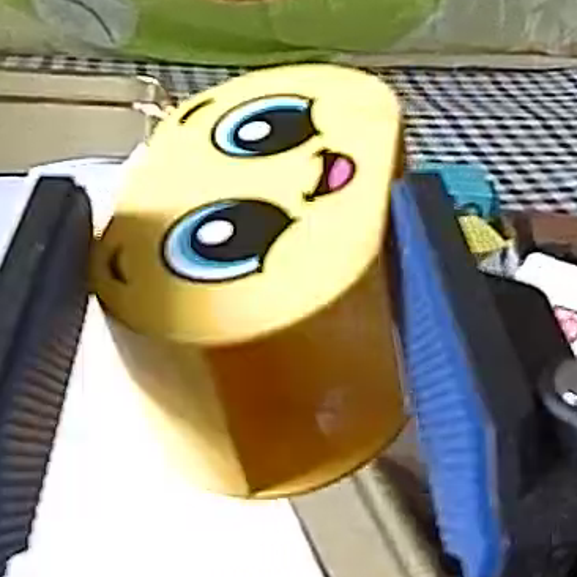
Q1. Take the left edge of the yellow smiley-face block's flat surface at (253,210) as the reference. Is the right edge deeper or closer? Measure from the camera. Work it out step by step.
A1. Normal (right, down, forward): (-0.19, -0.69, -0.69)
Result: closer

